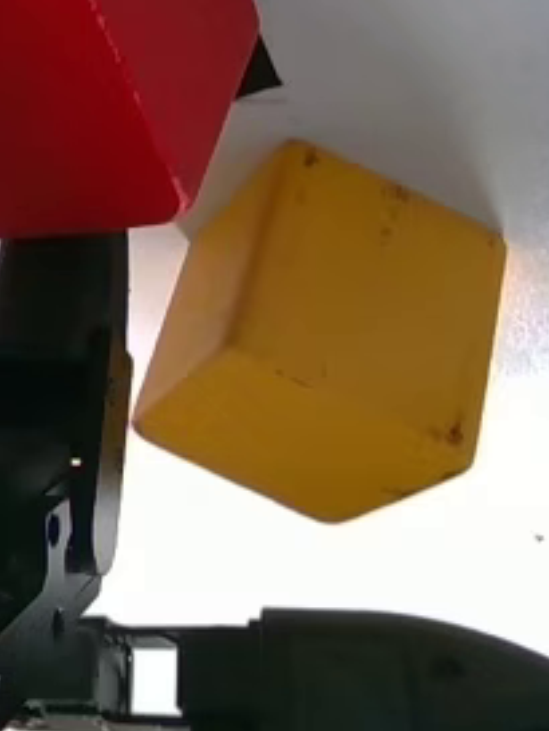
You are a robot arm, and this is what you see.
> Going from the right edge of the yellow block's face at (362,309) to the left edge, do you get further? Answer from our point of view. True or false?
False.
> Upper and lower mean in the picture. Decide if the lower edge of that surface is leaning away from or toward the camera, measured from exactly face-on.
Toward.
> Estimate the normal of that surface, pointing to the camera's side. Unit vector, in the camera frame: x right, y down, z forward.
(0.45, -0.37, -0.81)
